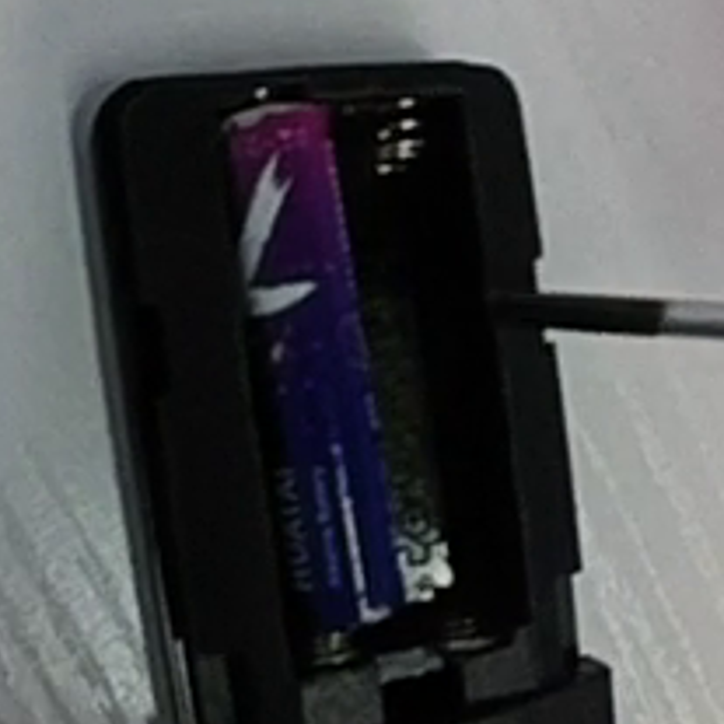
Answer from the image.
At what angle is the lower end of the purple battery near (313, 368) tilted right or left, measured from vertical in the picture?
right by 9°
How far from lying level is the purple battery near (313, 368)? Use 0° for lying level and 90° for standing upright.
1°
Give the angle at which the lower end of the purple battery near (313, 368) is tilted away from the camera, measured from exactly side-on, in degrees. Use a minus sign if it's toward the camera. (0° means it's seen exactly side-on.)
1
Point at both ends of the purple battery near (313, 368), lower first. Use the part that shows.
(355, 631) and (272, 105)
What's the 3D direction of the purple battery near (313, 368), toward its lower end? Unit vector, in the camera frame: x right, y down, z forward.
(0.16, 0.99, 0.01)
